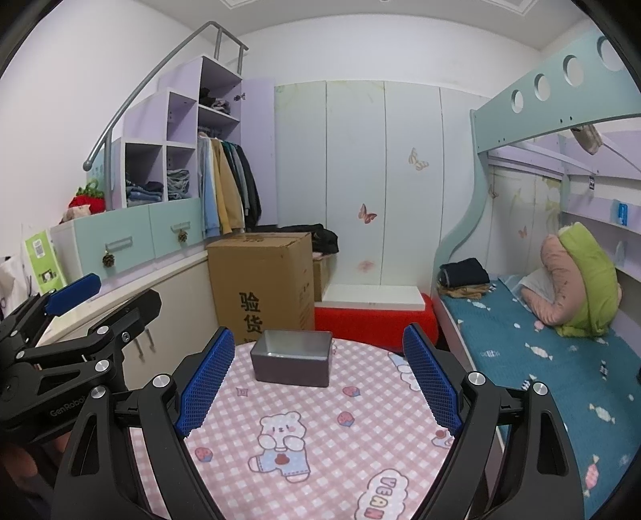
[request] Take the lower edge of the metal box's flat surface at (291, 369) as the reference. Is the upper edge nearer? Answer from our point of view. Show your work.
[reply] Normal (right, down, forward): x=-0.10, y=0.25, z=-0.96
Result: yes
